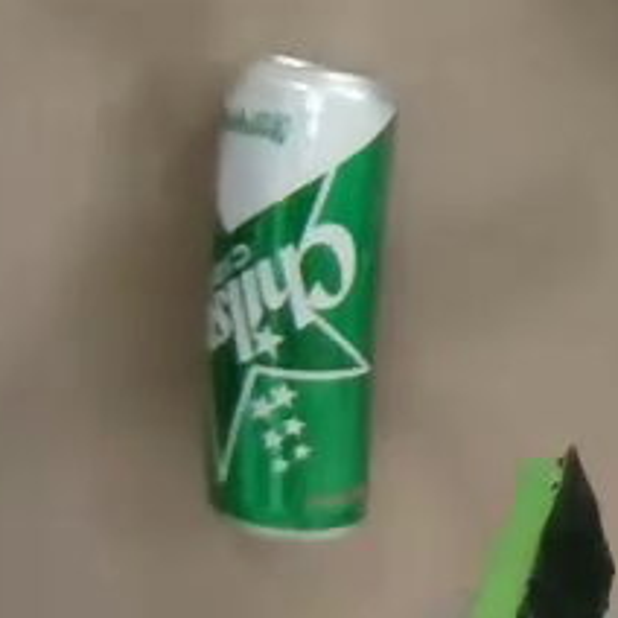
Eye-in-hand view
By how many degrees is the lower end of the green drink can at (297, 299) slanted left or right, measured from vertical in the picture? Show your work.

Ends: lower (288, 536); upper (323, 63)
Result: Left by 4°

